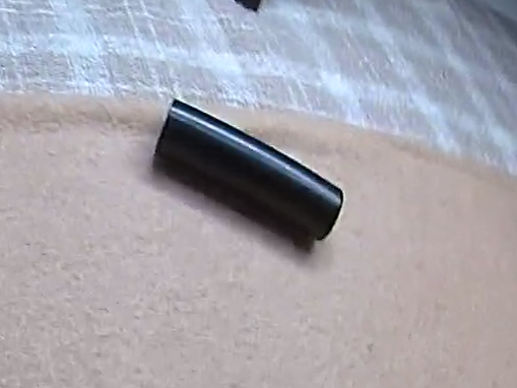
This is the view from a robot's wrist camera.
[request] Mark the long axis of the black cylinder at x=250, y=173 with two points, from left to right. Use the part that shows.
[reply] x=162, y=127 and x=333, y=225
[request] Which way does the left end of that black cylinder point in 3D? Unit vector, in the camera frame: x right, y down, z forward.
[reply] [-0.88, -0.45, -0.16]
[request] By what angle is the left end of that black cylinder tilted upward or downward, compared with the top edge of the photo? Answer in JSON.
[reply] {"direction": "up", "degrees": 30}
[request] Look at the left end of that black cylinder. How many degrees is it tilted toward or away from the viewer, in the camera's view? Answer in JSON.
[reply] {"direction": "toward", "degrees": 8}
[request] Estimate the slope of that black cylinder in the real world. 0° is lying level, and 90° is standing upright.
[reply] 2°.
